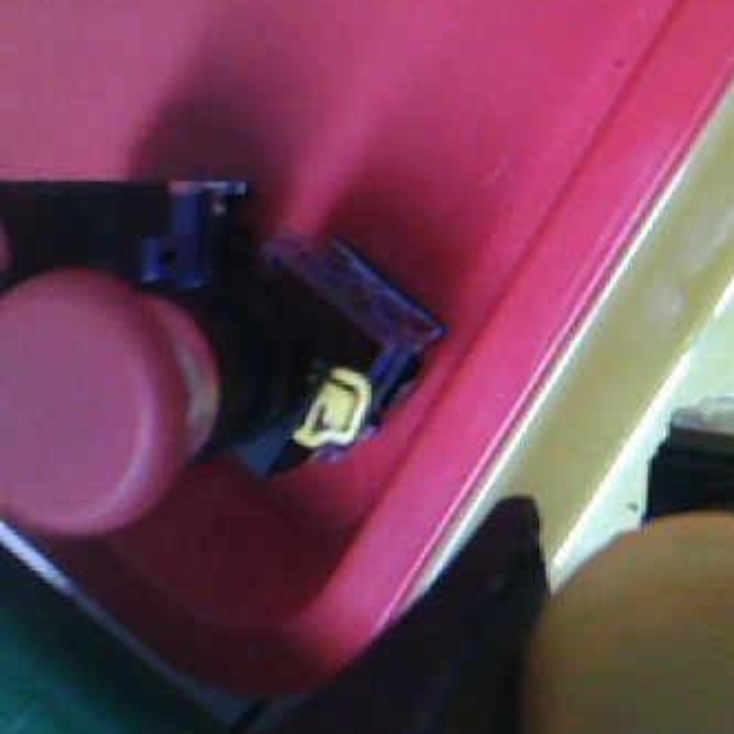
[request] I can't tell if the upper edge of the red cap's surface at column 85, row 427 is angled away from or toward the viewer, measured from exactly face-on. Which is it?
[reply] toward
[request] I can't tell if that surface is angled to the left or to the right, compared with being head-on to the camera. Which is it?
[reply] left
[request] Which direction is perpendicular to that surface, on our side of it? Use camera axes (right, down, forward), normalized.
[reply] [-0.48, 0.17, -0.86]
